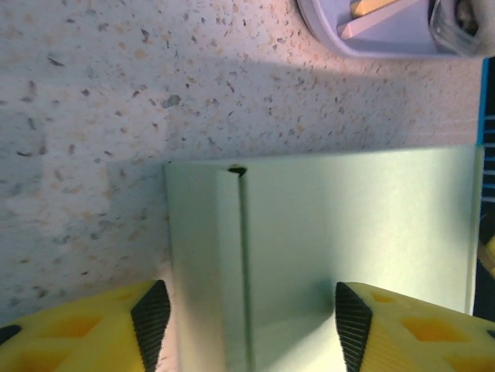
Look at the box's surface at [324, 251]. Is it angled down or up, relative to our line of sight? down
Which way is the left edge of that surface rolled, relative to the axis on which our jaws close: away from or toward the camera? toward
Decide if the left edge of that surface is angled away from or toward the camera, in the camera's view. toward
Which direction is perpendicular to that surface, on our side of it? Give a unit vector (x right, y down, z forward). (0.57, 0.08, -0.82)
